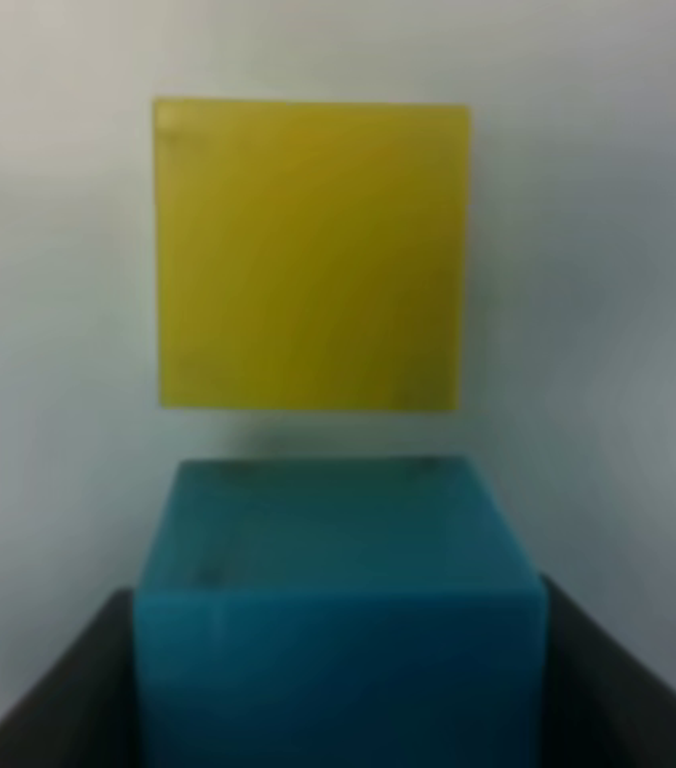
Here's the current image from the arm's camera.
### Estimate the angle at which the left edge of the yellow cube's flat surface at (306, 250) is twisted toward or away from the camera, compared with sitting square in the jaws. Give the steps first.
Normal (right, down, forward): (0.14, 0.22, -0.96)
Line between the fingertips: (1.00, 0.01, 0.08)
Result: toward by 4 degrees

